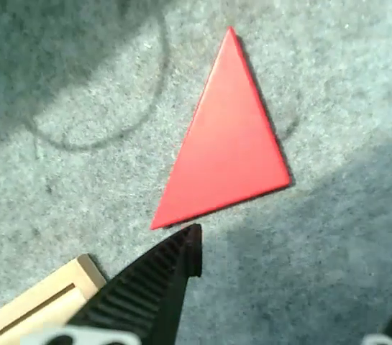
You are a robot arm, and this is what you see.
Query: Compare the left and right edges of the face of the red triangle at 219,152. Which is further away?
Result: the left edge
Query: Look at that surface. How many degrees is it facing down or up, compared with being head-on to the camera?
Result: down by 5°
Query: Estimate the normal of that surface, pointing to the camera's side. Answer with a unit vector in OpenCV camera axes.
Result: (-0.27, 0.15, -0.95)
